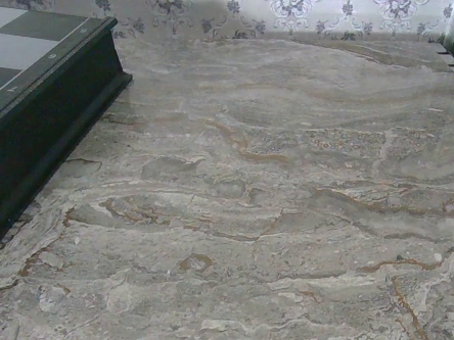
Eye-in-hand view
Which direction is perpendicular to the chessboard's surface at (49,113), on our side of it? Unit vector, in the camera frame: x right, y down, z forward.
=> [0.97, 0.10, -0.22]
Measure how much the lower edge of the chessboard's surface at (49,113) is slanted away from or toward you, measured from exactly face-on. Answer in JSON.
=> {"direction": "away", "degrees": 4}
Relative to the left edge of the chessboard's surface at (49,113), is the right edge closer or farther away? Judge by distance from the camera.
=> Farther away.
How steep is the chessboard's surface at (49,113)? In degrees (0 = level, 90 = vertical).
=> 90 degrees.
